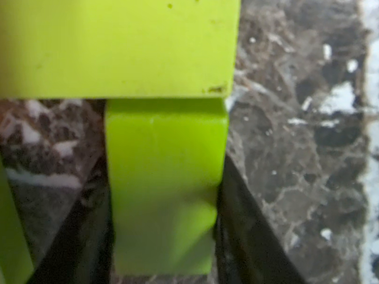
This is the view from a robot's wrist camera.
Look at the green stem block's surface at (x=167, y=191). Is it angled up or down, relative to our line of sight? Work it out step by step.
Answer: Normal (right, down, forward): x=0.07, y=0.72, z=-0.69
Result: down
